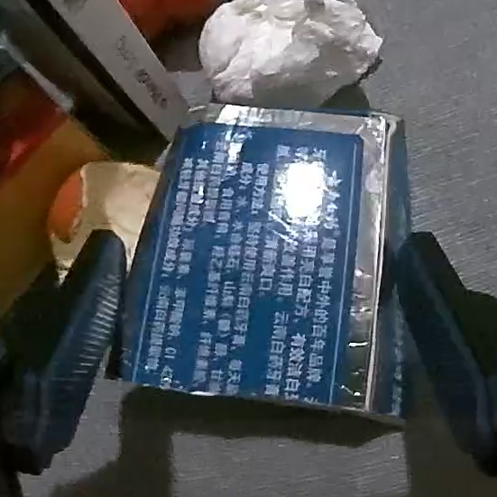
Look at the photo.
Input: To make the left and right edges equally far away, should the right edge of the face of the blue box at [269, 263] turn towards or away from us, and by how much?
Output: Turn it away from us by 4 degrees
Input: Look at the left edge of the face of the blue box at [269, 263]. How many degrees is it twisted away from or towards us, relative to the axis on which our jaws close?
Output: Away by 5 degrees
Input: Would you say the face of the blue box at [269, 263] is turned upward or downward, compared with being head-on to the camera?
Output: Up
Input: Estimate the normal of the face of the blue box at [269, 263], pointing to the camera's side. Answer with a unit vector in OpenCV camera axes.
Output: (-0.09, -0.29, -0.95)
